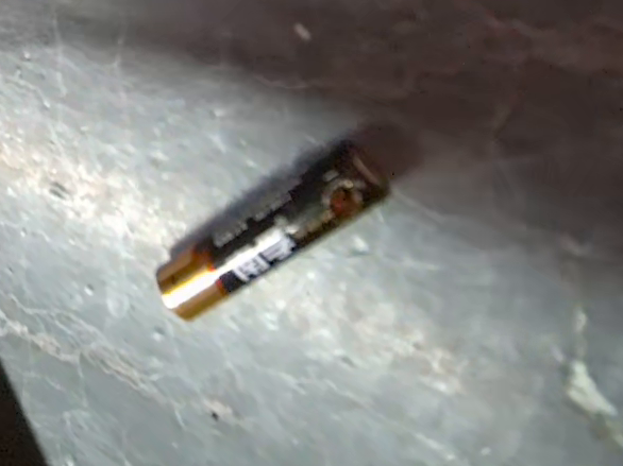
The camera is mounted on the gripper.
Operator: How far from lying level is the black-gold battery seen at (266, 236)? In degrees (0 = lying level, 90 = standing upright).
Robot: 0 degrees.
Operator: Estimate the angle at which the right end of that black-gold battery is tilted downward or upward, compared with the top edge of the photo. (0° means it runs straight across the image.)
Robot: 33 degrees upward.
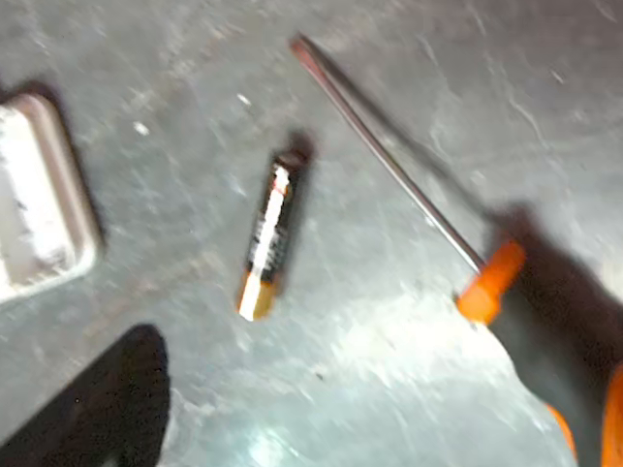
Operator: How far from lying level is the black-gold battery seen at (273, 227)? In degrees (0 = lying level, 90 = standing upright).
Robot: 1 degree.
